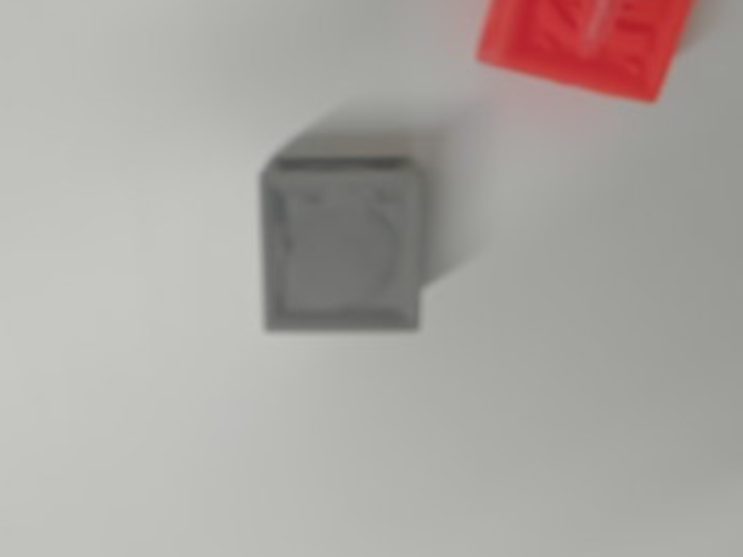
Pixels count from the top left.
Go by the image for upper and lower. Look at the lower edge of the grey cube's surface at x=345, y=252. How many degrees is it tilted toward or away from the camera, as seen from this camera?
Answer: Away by 7 degrees
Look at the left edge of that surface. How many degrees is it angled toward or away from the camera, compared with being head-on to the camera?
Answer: Toward by 2 degrees
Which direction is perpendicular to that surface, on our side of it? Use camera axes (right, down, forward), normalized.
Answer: (0.05, 0.15, -0.99)
